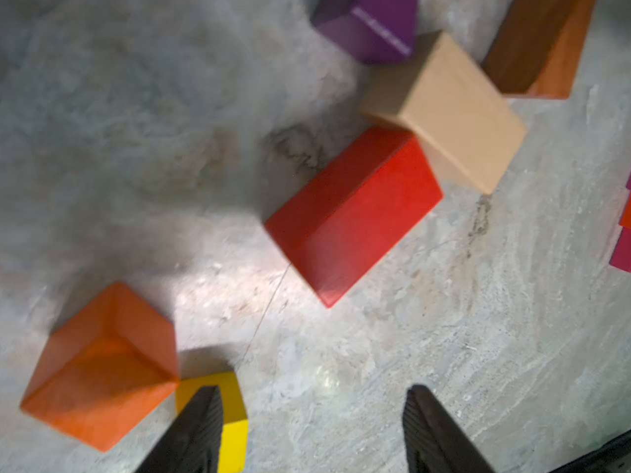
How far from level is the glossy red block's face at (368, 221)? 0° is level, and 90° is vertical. 6 degrees
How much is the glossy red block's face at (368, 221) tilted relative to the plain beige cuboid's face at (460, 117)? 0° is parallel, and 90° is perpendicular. 5 degrees
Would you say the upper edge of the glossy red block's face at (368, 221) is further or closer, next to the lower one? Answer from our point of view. closer
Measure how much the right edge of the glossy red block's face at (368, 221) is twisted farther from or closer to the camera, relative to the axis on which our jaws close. farther from the camera by 20 degrees
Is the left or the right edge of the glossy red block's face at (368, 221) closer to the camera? the left edge
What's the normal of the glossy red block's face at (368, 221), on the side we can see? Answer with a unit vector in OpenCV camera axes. x=0.36, y=0.29, z=-0.89
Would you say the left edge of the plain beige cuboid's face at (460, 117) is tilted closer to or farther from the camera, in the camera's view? closer to the camera
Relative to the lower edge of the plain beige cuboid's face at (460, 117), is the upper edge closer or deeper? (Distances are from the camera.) closer
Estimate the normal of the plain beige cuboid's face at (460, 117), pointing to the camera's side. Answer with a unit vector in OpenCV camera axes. x=0.40, y=0.36, z=-0.84
